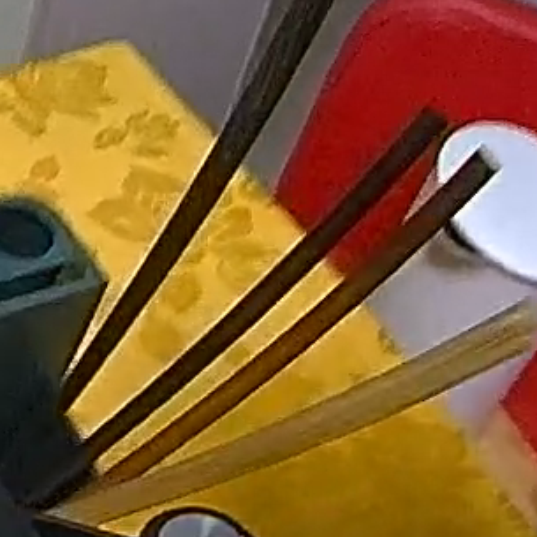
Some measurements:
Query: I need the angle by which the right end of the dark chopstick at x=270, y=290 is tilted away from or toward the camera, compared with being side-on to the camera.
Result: 12° toward
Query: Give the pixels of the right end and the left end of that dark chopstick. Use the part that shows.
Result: x=439, y=111 and x=84, y=453
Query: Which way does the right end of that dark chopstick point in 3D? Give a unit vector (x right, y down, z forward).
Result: (0.72, -0.67, -0.18)
